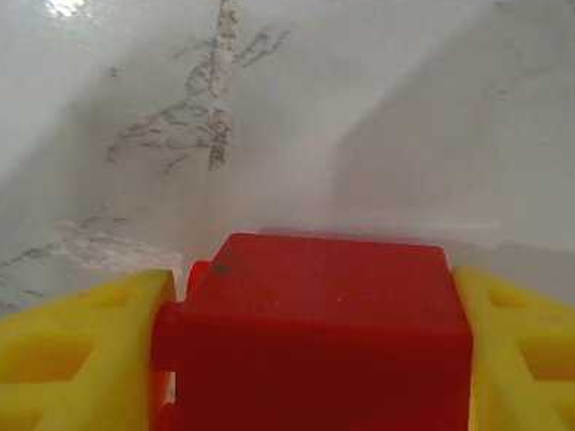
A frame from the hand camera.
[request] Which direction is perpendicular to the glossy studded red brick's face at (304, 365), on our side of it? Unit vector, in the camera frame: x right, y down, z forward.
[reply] (-0.09, 0.30, -0.95)
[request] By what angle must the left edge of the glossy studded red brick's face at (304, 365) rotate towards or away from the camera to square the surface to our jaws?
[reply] Turn it 3° towards the camera
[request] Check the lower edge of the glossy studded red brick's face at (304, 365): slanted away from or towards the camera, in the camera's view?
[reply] Away
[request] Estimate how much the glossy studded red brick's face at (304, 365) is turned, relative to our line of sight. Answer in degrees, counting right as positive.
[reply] -4
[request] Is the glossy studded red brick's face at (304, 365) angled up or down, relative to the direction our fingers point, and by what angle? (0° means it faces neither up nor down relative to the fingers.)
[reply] 20° up
